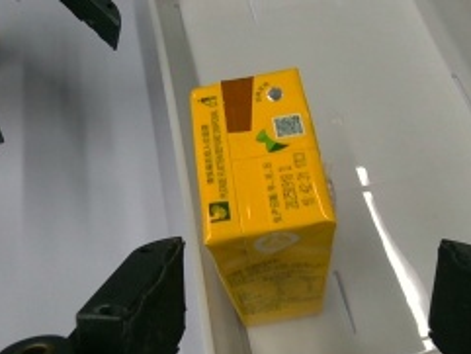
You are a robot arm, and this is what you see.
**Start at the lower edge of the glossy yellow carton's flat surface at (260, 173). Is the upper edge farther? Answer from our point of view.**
yes

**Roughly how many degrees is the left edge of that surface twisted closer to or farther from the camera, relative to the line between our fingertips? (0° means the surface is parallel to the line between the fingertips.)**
farther by 4°

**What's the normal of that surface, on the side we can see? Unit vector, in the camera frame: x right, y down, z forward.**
[-0.13, -0.55, -0.83]

